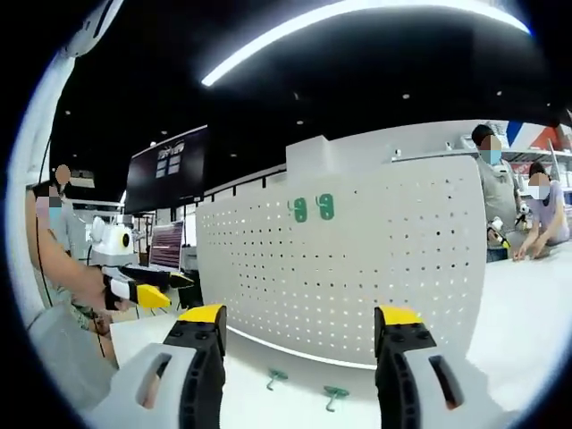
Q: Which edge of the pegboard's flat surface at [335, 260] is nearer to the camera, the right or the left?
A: the right edge
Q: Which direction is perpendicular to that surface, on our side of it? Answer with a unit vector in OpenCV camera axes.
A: [-0.56, -0.05, -0.82]
